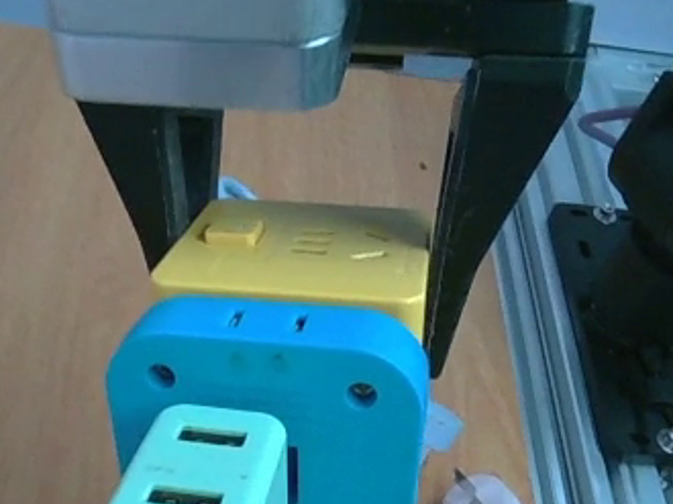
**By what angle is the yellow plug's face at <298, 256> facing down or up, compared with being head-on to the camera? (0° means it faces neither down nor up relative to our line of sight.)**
Up by 67°

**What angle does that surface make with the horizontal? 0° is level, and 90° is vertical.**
22°

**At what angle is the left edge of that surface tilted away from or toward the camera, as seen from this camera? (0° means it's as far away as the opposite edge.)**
0°

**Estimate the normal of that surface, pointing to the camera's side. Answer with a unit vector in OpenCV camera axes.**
[0.02, -0.92, -0.38]

